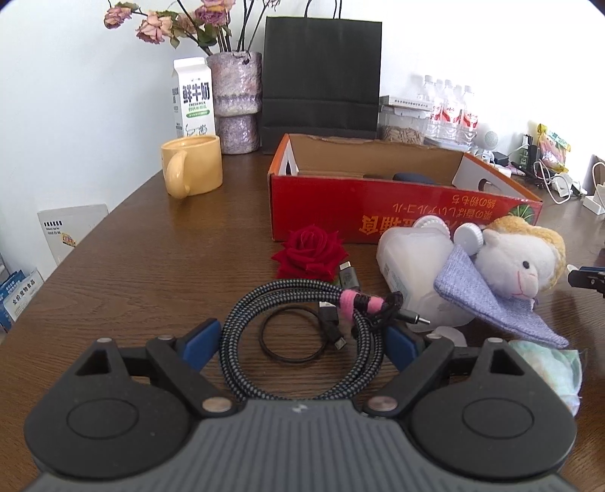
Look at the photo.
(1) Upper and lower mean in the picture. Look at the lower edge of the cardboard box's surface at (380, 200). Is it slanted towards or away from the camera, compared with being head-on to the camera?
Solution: away from the camera
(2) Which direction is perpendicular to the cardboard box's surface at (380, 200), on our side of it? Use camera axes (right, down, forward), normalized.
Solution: [-0.02, 0.56, -0.83]
